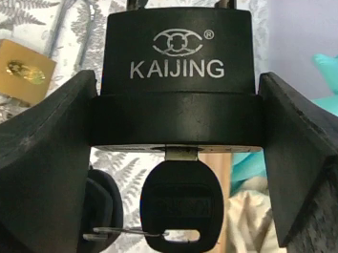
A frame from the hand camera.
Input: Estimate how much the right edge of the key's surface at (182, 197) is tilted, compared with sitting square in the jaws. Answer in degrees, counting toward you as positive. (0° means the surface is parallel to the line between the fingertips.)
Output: 4
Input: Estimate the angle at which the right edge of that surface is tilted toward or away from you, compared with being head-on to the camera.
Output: 4° toward.
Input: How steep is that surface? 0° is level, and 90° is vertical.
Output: 58°.
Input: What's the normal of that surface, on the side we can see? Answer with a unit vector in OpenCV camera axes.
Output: (-0.10, -0.23, -0.97)
